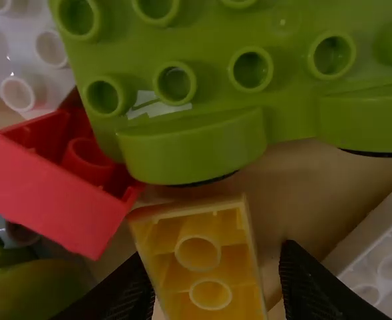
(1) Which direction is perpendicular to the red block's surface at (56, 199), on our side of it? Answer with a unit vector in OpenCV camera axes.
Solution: (-0.11, 0.33, -0.94)
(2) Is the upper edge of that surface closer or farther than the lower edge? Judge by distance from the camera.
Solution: Closer.
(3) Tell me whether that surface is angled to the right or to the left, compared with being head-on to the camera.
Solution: To the left.
